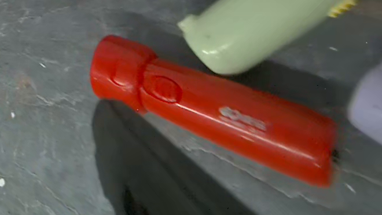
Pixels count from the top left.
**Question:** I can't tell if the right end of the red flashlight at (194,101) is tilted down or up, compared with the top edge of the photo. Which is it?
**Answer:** Down

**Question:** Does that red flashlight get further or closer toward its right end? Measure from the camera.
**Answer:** Closer

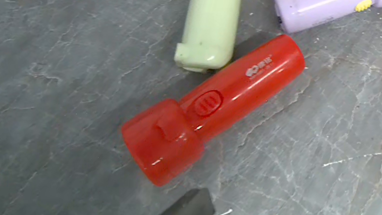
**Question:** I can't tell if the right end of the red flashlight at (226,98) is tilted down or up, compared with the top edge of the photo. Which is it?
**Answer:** Up

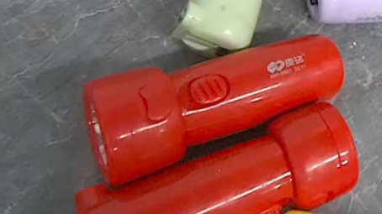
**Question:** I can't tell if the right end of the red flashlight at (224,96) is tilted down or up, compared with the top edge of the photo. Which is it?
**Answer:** Up

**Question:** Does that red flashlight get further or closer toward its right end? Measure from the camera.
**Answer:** Further

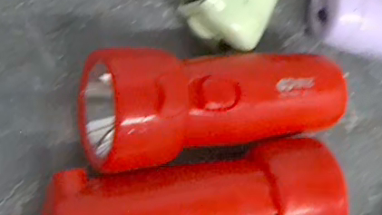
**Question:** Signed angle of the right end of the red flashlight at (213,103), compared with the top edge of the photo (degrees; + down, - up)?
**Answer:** -7

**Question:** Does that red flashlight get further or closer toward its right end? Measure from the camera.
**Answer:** Further

